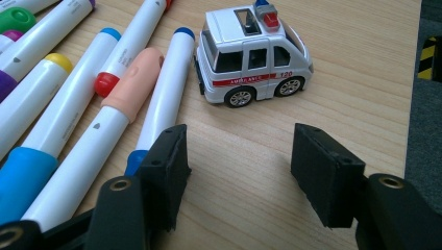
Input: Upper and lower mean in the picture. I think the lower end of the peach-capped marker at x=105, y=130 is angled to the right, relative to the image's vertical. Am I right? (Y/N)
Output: N
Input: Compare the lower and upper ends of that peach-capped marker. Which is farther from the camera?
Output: the upper end
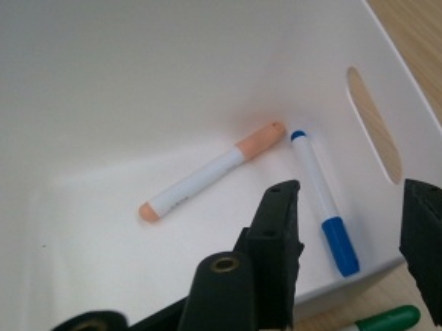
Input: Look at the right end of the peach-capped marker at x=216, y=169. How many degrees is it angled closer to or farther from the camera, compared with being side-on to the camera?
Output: farther from the camera by 4 degrees
